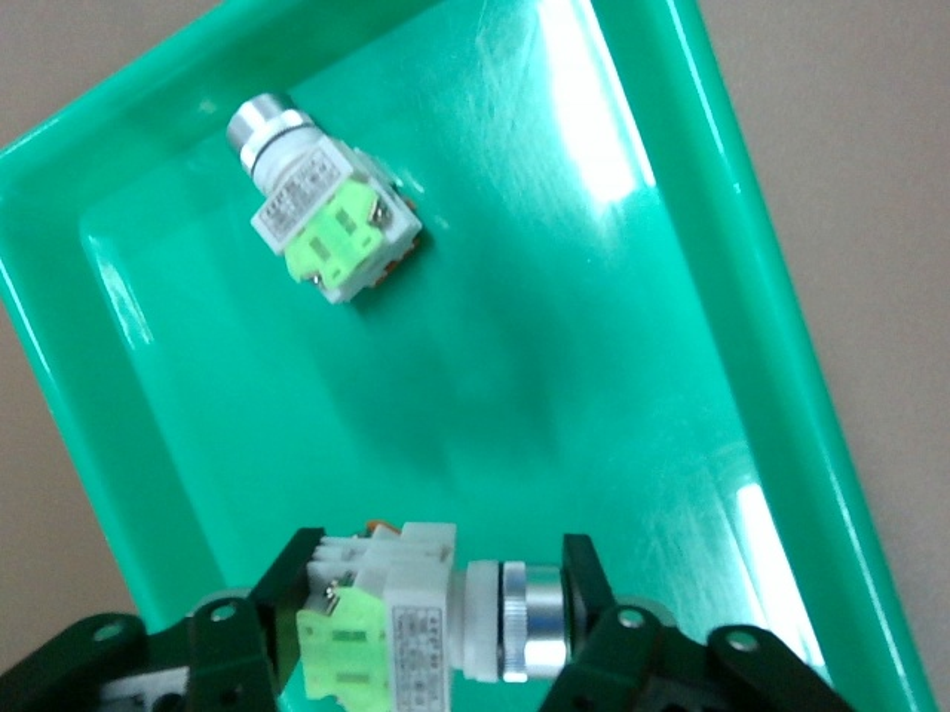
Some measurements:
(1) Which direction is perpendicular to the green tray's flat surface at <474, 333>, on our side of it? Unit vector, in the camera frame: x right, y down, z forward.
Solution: [-0.25, 0.15, -0.96]
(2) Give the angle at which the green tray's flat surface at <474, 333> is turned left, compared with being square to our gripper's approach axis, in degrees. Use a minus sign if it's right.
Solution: 14
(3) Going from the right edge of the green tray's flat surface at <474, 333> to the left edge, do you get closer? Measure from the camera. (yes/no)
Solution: no
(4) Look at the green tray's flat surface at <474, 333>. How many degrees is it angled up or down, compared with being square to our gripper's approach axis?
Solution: down by 4°
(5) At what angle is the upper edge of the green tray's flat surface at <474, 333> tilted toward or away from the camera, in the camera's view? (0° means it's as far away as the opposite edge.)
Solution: toward by 7°
